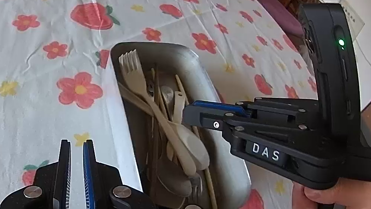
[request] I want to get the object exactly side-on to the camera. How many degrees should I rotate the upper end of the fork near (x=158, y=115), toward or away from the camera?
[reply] Turn it toward the camera by 12 degrees
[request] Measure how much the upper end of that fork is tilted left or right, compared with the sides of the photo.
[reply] Left by 32 degrees
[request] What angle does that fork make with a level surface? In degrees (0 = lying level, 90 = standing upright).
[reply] 4 degrees
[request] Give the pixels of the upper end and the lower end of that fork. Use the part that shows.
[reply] (x=119, y=56) and (x=194, y=175)
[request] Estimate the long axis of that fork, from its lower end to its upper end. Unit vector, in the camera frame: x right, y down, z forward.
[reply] [-0.57, -0.81, 0.16]
